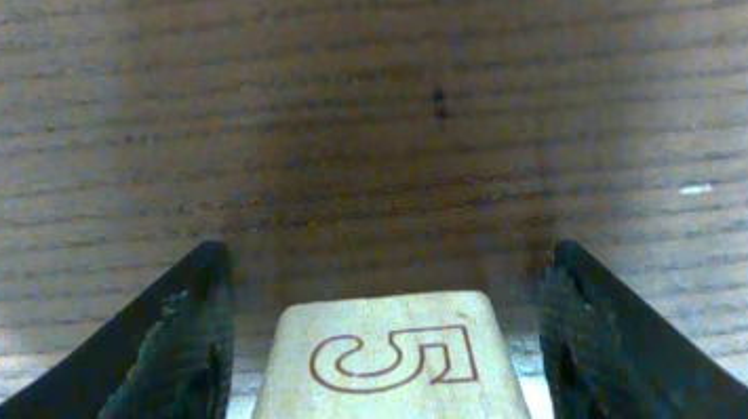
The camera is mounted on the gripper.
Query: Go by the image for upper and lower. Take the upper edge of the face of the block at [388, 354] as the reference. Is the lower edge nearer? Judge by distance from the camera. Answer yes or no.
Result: yes
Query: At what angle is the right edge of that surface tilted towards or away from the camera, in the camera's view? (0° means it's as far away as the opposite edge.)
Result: towards the camera by 4 deg
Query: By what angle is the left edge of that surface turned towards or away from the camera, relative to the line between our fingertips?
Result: away from the camera by 3 deg
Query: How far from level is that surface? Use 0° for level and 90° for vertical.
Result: 86 deg
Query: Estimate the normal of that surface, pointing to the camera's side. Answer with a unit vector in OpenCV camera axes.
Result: x=-0.04, y=-0.92, z=-0.39
